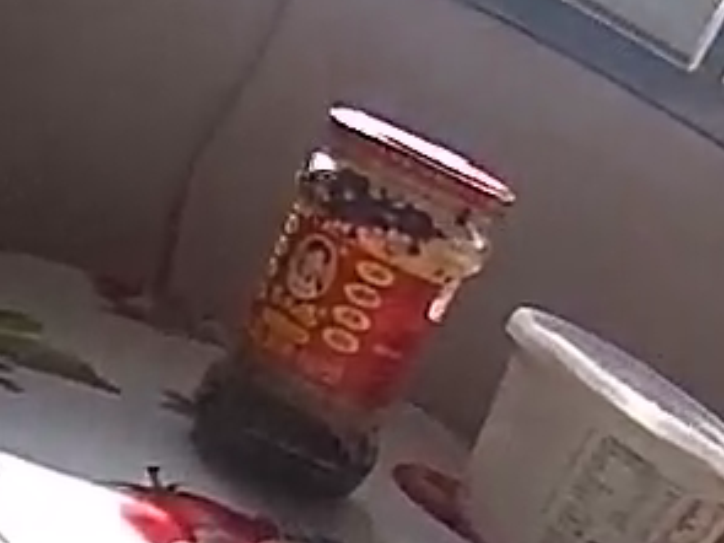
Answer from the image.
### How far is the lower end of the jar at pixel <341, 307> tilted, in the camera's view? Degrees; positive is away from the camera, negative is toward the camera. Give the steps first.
Ends: lower <262, 481>; upper <418, 135>
Axis, upper to lower (right, down, forward): x=-0.41, y=0.90, z=0.15
Result: 10

